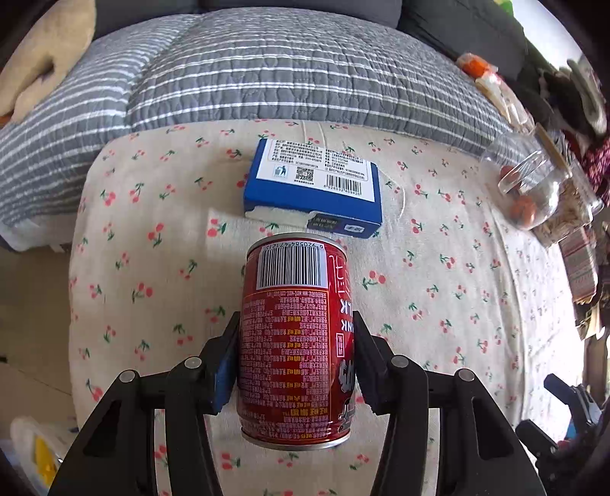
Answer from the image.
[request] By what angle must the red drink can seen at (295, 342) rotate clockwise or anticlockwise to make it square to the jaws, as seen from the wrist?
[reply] turn it 2° anticlockwise
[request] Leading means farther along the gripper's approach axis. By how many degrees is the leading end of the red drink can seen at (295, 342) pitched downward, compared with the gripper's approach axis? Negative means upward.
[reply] -49
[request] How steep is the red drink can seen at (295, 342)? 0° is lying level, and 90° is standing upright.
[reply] 5°
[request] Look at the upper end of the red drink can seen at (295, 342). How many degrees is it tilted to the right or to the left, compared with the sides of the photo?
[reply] 2° to the right
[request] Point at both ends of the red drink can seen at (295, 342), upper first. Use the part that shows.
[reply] (298, 232) and (291, 450)
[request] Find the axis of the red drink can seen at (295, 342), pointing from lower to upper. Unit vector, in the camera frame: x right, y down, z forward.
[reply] (0.02, -0.89, 0.46)
